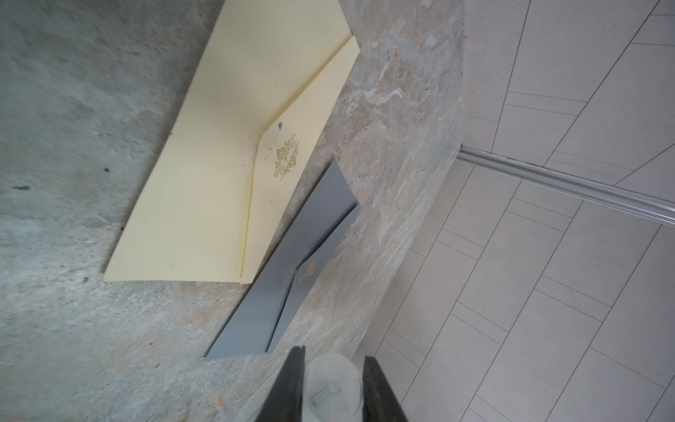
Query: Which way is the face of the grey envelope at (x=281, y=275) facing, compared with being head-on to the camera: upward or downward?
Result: downward
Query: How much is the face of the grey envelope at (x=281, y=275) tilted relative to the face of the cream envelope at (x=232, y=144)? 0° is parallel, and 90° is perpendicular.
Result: 0 degrees
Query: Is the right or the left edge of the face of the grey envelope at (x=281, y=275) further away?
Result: the right edge
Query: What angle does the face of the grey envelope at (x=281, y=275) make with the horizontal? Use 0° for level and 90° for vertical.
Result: 0 degrees
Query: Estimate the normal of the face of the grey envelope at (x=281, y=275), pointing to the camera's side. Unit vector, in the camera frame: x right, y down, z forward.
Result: (0.77, 0.40, -0.51)
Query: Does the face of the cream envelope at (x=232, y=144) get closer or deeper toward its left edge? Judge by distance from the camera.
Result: closer
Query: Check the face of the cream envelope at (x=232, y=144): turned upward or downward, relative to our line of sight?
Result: downward
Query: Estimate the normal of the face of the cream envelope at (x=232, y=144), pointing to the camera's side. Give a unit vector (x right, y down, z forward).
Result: (0.76, 0.39, -0.51)
